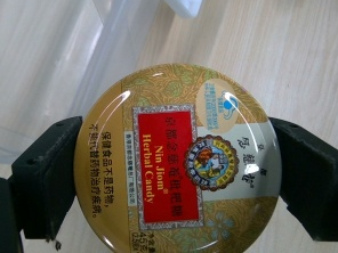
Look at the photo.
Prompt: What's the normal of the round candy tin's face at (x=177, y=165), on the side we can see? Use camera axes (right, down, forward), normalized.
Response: (0.06, -0.05, -1.00)

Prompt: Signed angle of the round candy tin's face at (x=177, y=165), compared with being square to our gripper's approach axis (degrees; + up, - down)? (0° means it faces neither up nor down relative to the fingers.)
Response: 23

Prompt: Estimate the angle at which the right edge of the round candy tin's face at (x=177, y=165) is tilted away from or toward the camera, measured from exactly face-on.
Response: 5° away

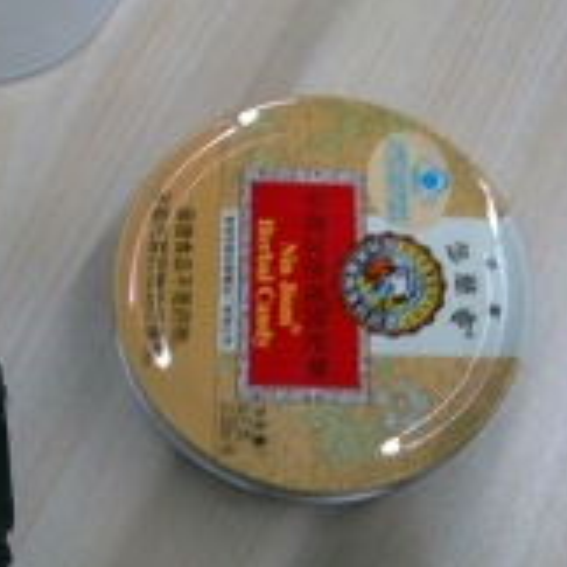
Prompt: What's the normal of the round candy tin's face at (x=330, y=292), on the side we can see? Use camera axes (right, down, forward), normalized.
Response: (0.08, -0.34, -0.94)

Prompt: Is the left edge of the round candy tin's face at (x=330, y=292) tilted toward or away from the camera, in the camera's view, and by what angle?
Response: 8° toward

